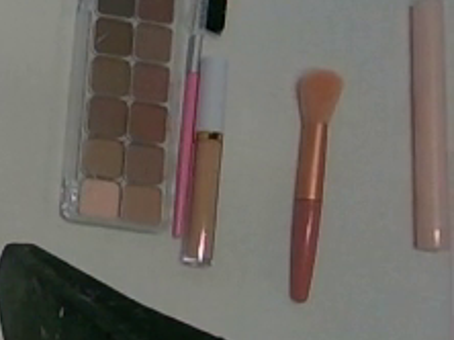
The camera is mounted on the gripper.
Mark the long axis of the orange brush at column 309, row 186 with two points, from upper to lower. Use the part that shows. column 321, row 70 and column 297, row 302
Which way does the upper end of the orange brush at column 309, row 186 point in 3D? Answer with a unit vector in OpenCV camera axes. x=0.10, y=-0.97, z=0.24
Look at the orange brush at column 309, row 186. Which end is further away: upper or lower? upper
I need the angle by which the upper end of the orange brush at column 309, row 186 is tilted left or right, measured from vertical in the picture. 6 degrees right
